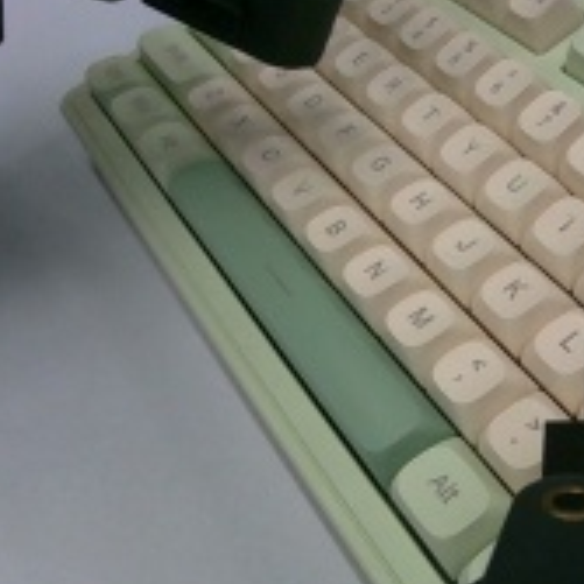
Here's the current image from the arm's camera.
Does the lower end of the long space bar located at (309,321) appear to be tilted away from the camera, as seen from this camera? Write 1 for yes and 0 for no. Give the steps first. Ends: lower (419,462); upper (189,165)
Axis, upper to lower (right, down, forward): (0.41, 0.56, -0.73)
Result: 0
